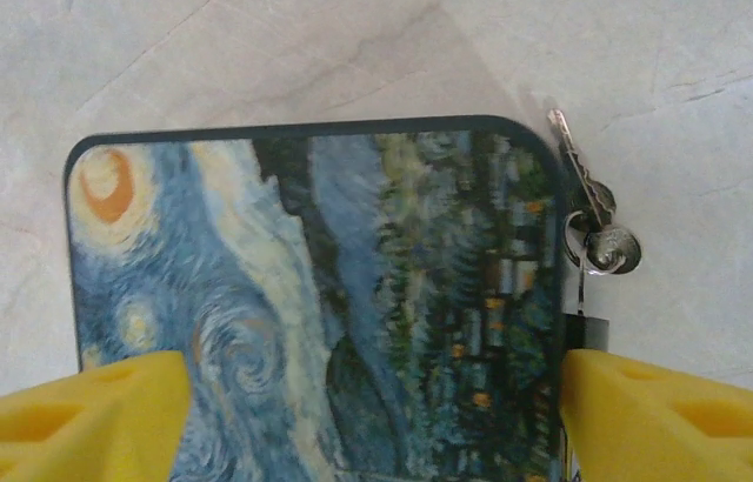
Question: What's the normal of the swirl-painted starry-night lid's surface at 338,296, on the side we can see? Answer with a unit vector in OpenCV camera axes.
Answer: x=-0.38, y=0.19, z=-0.91

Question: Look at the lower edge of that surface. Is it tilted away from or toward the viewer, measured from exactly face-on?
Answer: away from the viewer

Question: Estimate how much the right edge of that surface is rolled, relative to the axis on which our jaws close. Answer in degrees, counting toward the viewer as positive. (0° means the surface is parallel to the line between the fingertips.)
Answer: 23

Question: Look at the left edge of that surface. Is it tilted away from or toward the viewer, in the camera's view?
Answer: away from the viewer

